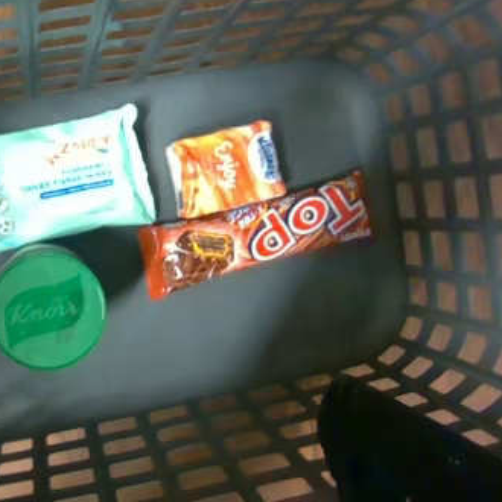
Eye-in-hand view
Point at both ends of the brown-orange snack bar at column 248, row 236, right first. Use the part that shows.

column 370, row 202 and column 141, row 266

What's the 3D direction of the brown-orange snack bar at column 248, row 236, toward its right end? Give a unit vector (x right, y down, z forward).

(0.89, -0.27, 0.38)

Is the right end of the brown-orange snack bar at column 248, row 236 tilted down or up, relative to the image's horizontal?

up

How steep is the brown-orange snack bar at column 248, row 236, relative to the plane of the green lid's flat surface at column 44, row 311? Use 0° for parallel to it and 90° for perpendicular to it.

0°

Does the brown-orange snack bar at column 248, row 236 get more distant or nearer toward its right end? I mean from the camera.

more distant

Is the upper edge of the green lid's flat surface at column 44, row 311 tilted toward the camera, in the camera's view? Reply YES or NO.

YES

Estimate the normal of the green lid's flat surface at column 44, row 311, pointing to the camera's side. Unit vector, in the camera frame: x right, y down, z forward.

(0.41, 0.08, -0.91)

